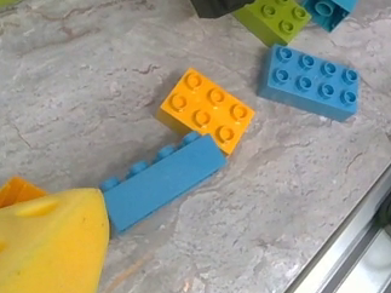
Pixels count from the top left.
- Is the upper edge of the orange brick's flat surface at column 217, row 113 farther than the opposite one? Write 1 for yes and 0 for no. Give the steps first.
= Normal (right, down, forward): [0.18, -0.24, -0.95]
Result: 1
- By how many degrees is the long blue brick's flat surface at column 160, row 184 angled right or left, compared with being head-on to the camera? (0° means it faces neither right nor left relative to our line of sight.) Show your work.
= Normal (right, down, forward): [0.22, -0.23, -0.95]
Result: 9 degrees right
